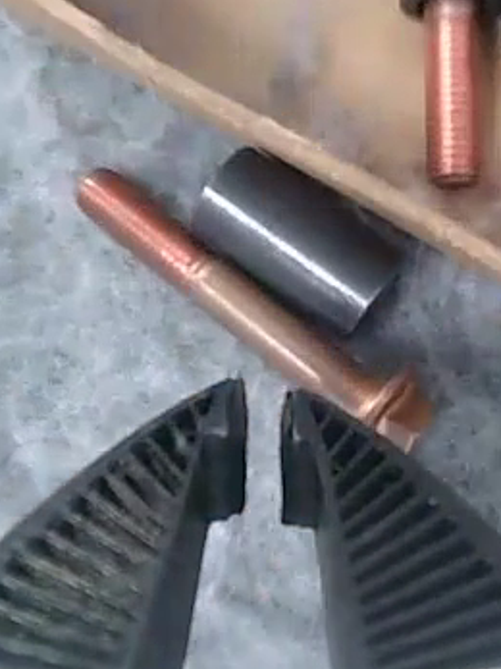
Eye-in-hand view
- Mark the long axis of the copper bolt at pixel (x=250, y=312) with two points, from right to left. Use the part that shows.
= (x=417, y=439) and (x=79, y=183)
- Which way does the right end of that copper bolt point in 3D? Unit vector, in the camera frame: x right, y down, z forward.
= x=0.77, y=0.59, z=-0.22
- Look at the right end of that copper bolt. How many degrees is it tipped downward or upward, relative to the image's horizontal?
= 37° down.
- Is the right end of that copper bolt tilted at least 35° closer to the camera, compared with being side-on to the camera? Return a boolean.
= False
